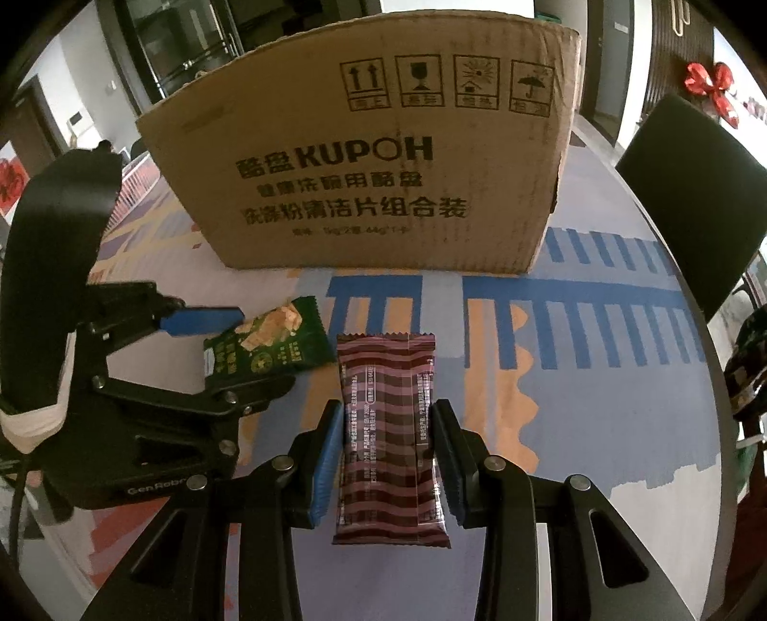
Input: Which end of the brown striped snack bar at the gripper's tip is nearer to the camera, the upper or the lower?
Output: lower
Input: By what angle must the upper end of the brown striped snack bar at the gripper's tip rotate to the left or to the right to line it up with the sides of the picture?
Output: turn it right by 4 deg
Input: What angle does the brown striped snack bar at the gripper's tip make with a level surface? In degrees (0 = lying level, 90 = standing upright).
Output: 4 deg
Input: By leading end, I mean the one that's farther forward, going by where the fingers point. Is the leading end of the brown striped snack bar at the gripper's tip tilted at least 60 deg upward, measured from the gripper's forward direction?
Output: no
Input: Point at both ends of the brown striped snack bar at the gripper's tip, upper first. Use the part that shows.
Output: x=380, y=334 and x=394, y=551
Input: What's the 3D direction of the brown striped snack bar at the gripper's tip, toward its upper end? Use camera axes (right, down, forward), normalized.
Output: (-0.05, -0.79, 0.61)
